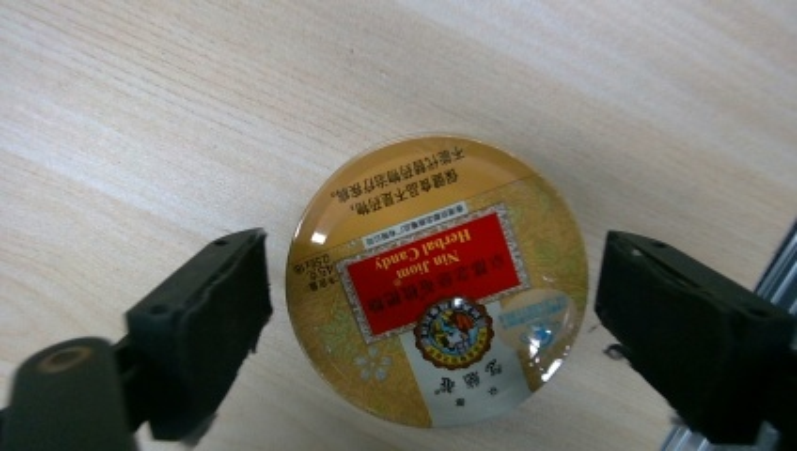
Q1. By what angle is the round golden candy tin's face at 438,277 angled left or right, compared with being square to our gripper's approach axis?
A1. 0 degrees

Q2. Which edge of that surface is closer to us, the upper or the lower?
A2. the upper edge

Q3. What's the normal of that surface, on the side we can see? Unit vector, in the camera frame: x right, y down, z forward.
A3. [0.00, 0.12, -0.99]

